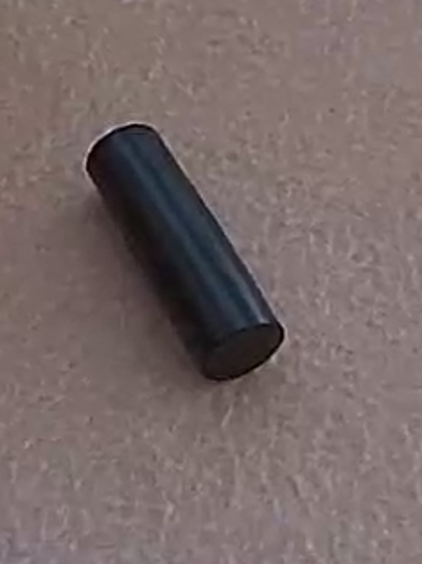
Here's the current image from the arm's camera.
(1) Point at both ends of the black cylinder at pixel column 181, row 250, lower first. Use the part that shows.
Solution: column 247, row 372 and column 112, row 130
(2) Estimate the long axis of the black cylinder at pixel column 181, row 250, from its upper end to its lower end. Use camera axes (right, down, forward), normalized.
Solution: (0.42, 0.76, -0.49)
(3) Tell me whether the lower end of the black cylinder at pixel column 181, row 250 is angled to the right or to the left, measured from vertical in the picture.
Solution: To the right.
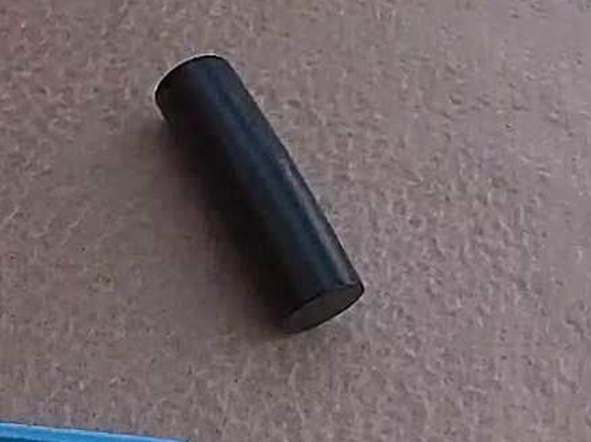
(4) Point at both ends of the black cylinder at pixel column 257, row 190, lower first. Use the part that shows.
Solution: column 329, row 319 and column 179, row 64
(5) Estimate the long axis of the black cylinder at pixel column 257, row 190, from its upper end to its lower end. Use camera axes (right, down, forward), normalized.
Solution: (0.46, 0.81, -0.37)
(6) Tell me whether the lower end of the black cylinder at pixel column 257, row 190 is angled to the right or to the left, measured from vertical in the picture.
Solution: To the right.
